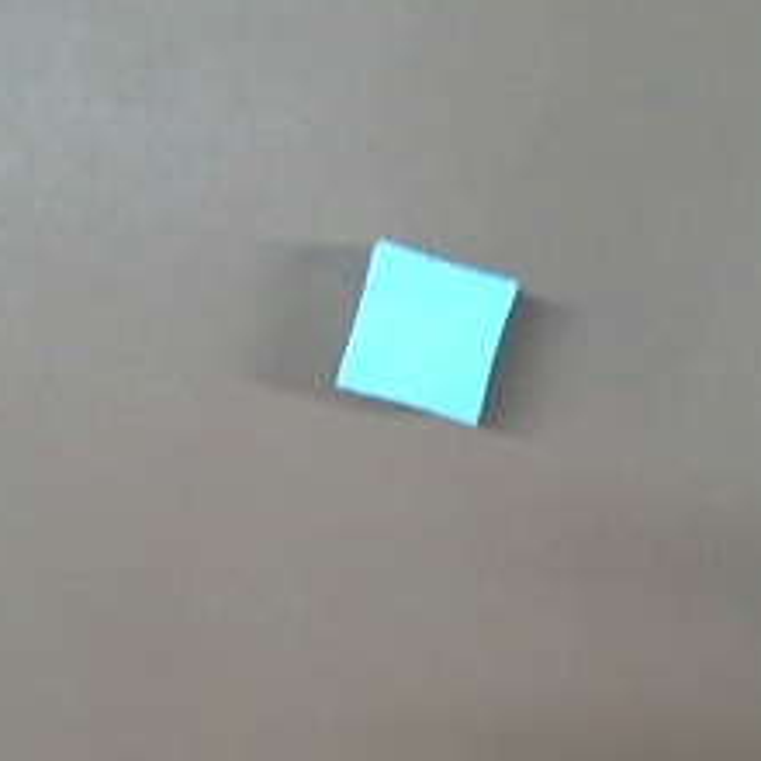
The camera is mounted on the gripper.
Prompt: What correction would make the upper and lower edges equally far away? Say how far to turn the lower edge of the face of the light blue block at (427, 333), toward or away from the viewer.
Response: Turn it toward the viewer by 1 degree

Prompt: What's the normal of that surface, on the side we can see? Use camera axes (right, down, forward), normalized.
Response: [-0.02, 0.05, -1.00]

